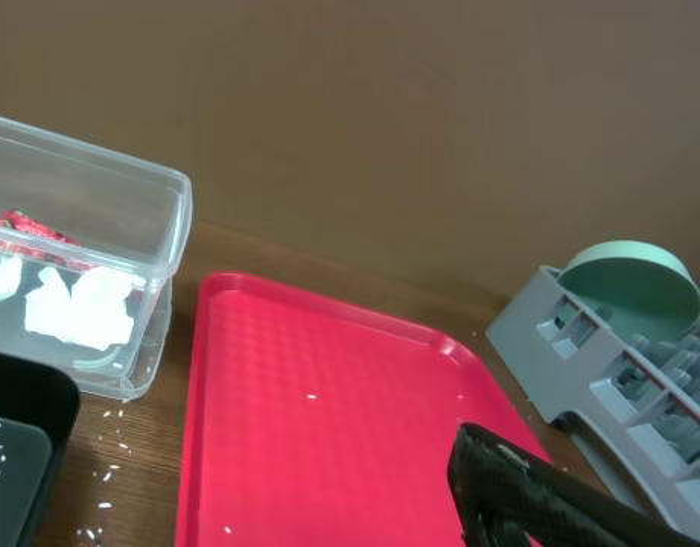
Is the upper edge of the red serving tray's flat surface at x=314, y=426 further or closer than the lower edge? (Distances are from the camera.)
Further.
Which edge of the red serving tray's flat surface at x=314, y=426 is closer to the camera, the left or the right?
The left edge.
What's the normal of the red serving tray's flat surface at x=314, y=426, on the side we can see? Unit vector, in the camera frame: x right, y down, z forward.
x=0.41, y=-0.82, z=-0.39
